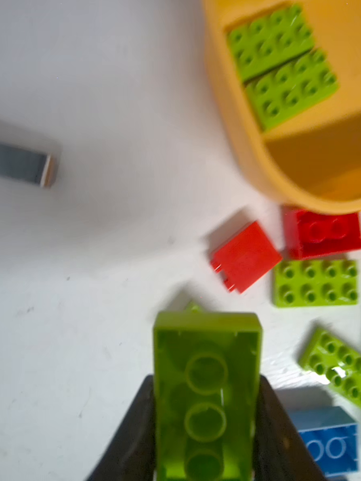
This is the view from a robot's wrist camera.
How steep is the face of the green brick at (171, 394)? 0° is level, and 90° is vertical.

8°.

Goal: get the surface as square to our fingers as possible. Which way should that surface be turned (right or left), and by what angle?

0°.

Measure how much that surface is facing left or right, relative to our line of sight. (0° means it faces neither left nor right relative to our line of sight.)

6° left.

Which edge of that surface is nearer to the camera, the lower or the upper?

The upper edge.

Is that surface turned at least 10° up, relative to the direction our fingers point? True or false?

True.

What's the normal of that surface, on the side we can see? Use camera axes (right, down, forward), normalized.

x=-0.07, y=0.08, z=-0.99

